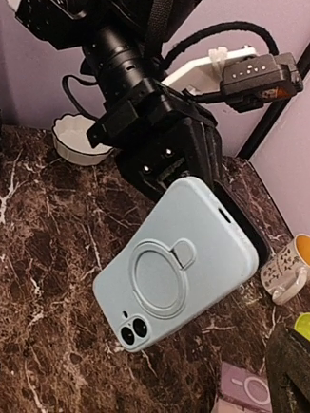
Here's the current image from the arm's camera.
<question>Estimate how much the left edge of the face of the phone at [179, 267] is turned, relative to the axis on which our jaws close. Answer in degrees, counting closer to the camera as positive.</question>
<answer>-46</answer>
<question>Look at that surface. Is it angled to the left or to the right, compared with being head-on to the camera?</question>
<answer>Left</answer>
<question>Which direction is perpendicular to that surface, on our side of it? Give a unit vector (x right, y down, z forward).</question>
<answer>x=-0.67, y=0.15, z=-0.73</answer>
